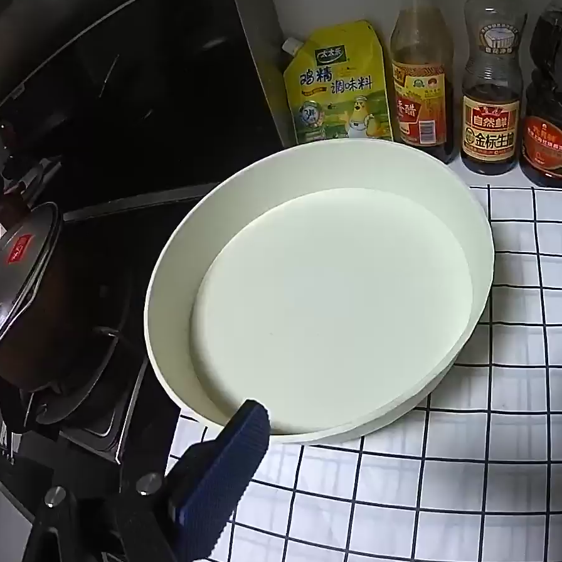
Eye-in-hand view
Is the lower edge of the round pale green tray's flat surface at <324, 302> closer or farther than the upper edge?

Closer

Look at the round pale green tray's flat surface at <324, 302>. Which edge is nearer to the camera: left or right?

Right

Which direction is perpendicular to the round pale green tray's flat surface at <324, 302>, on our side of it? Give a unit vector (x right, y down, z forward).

(-0.35, -0.58, -0.74)

